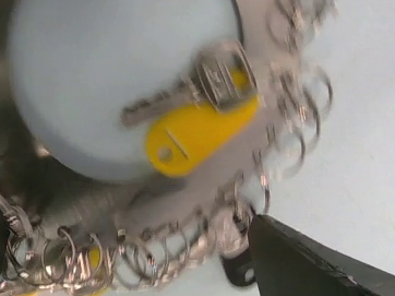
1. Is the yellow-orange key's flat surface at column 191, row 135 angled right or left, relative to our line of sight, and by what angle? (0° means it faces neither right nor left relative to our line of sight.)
25 degrees right
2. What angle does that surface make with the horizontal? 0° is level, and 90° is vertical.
3 degrees
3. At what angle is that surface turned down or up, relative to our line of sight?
13 degrees down
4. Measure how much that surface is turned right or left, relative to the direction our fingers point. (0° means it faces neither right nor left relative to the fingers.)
19 degrees right
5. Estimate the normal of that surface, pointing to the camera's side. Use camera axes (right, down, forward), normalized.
(0.42, 0.24, -0.88)
